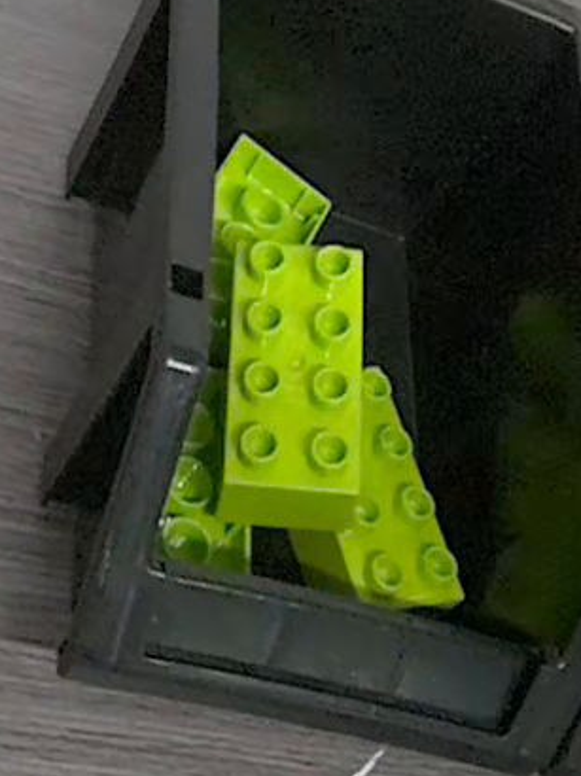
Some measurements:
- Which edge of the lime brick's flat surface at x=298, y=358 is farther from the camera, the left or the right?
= Right.
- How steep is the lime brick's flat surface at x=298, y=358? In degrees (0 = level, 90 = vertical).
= 11°.
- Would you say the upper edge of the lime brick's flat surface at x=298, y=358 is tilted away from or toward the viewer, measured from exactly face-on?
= Away.
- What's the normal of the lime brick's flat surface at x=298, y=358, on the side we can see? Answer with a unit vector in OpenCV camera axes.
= (0.45, -0.38, -0.81)
